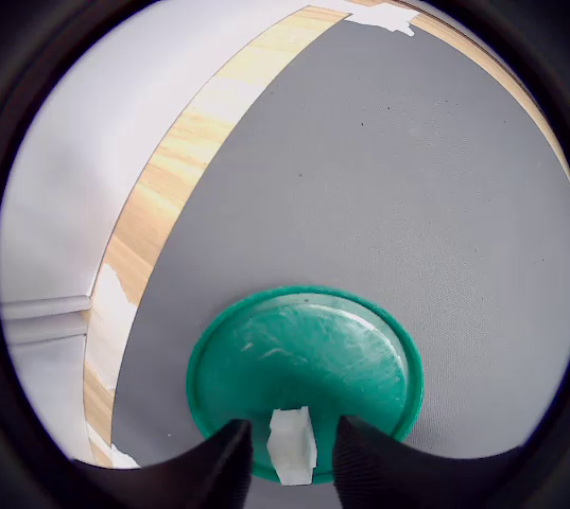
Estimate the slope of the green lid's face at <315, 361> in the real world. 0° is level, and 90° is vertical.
1°

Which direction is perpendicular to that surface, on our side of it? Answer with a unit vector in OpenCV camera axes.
x=-0.14, y=-0.08, z=-0.99

